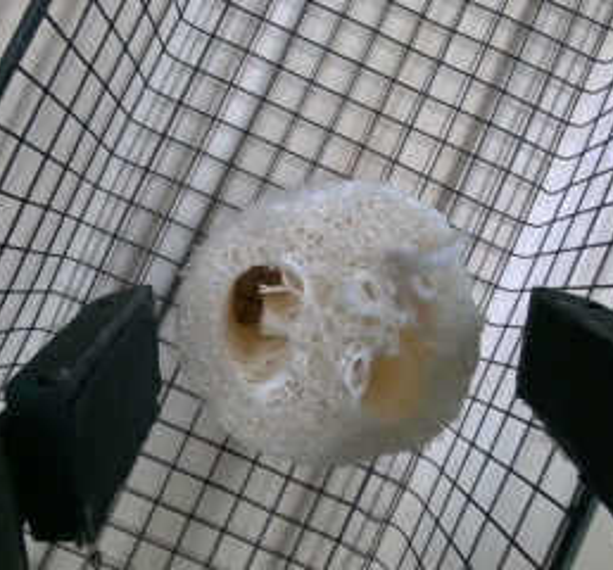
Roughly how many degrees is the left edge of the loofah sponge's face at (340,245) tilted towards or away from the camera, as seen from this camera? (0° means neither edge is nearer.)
away from the camera by 2°
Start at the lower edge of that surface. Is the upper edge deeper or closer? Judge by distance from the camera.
closer
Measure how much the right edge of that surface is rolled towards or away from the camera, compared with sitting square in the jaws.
towards the camera by 7°
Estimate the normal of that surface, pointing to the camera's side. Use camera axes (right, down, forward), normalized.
x=-0.10, y=0.24, z=-0.97
